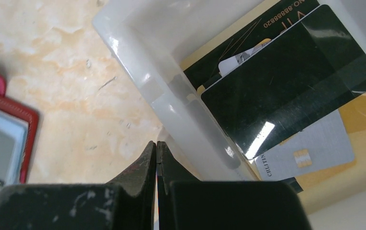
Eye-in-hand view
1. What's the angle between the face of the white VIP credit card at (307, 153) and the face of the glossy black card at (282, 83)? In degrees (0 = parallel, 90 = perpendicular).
6 degrees
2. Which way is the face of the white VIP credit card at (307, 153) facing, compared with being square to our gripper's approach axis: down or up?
up
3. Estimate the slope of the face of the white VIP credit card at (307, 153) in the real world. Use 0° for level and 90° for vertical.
7 degrees
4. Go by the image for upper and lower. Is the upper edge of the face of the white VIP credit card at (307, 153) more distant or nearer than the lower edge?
nearer
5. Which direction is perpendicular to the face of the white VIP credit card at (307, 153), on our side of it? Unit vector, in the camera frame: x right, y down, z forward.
x=-0.08, y=0.25, z=-0.96
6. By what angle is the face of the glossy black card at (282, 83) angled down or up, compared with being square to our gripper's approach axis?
39 degrees up
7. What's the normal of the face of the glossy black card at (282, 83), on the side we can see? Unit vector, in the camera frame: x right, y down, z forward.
x=-0.16, y=0.18, z=-0.97
